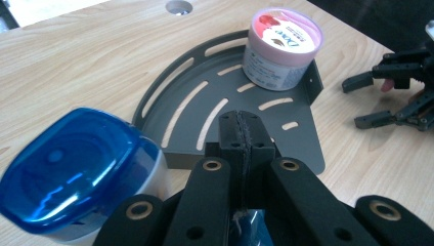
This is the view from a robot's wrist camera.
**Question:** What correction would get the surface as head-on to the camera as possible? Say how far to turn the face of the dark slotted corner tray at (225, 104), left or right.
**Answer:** turn it 11° left

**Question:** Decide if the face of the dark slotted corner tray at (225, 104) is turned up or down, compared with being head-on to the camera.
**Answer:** up

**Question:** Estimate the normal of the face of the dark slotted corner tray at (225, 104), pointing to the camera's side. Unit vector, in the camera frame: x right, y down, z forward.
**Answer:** [0.12, -0.53, -0.84]

